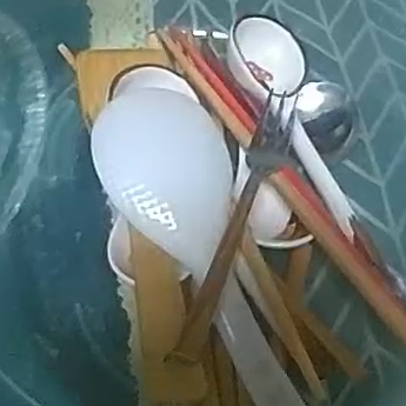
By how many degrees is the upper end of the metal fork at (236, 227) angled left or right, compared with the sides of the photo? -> 22° right
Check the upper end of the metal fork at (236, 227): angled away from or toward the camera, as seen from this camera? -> away from the camera
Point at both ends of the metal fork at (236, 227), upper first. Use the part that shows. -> (290, 93) and (181, 361)
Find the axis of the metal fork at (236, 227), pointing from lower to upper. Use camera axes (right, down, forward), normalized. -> x=0.33, y=-0.71, z=0.63
